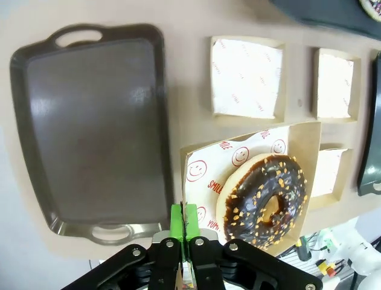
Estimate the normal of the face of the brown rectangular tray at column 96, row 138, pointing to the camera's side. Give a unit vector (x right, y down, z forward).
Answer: x=0.13, y=0.31, z=-0.94
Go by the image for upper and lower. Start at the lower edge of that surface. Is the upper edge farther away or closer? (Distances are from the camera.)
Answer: Closer
